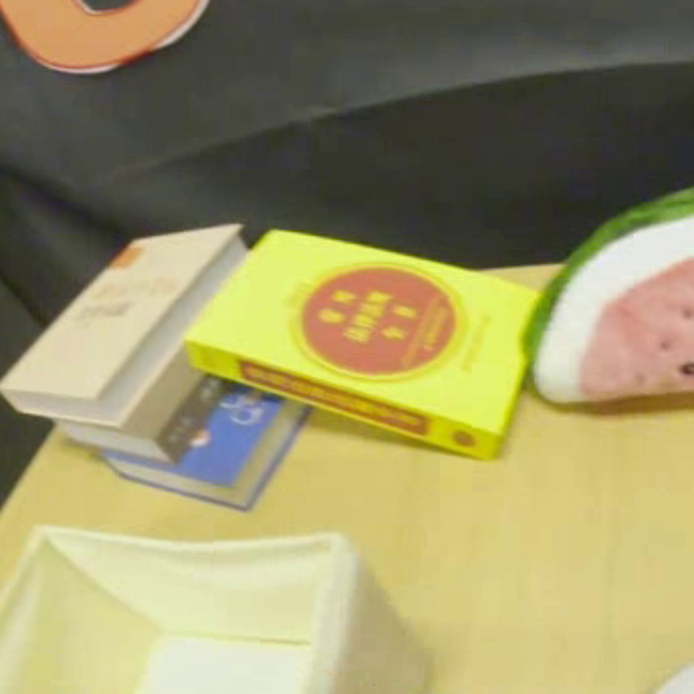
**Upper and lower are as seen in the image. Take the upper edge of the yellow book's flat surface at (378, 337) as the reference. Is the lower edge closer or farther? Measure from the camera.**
closer

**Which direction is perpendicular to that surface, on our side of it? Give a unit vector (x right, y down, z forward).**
[-0.02, -0.66, -0.75]

